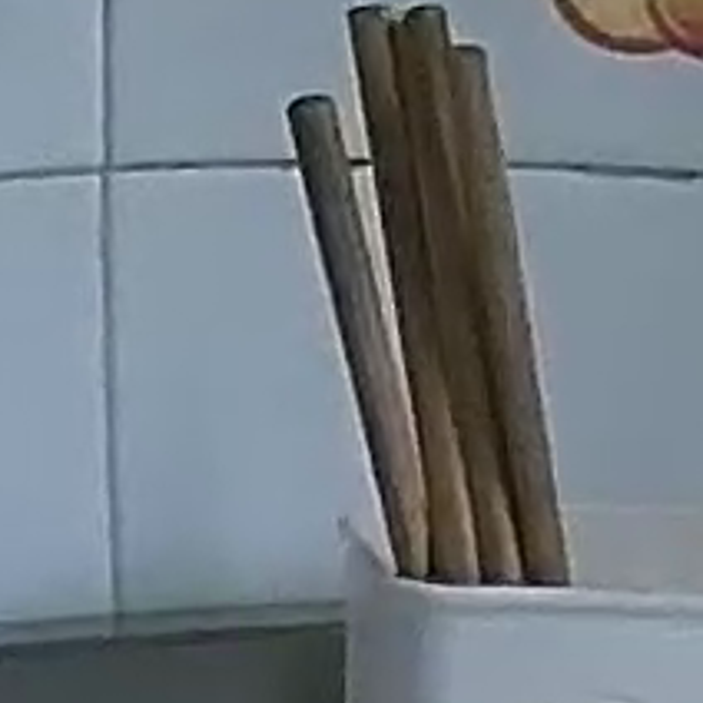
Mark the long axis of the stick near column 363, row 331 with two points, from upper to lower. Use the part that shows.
column 307, row 95 and column 417, row 570
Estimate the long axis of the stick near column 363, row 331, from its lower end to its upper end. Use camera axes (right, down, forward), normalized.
x=-0.19, y=-0.83, z=-0.52
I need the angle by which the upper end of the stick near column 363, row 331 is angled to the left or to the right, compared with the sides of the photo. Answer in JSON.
{"direction": "left", "degrees": 13}
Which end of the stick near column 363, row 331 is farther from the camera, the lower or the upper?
lower
